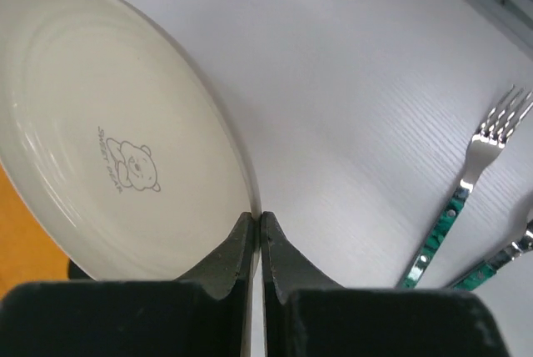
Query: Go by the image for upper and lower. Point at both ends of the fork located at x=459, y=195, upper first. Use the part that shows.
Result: x=520, y=87 and x=405, y=291
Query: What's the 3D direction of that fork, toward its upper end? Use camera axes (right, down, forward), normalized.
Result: (0.37, -0.90, -0.23)
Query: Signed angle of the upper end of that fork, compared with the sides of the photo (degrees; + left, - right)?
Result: -29
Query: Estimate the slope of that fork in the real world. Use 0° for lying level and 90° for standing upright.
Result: 1°
